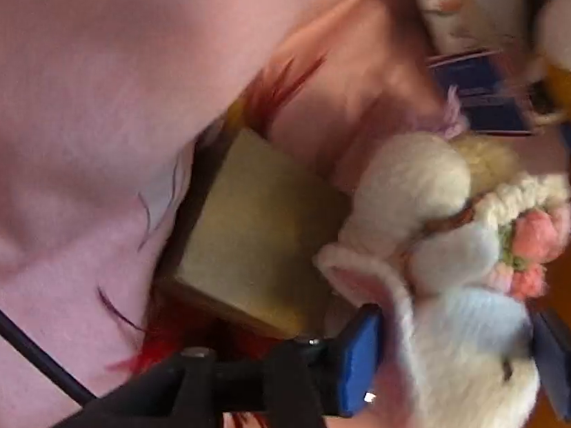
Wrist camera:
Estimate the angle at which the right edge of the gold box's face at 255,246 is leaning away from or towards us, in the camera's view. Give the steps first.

Normal (right, down, forward): x=0.42, y=-0.15, z=-0.89
Result: 22° away from us

